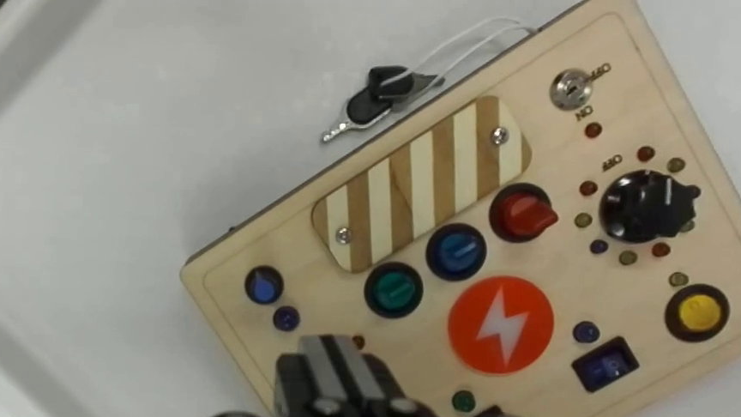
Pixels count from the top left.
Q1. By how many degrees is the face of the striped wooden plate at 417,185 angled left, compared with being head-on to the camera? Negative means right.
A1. -12

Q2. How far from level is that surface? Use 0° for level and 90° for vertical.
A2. 2 degrees

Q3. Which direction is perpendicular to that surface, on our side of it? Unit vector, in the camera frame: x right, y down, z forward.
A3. (0.14, 0.01, -0.99)

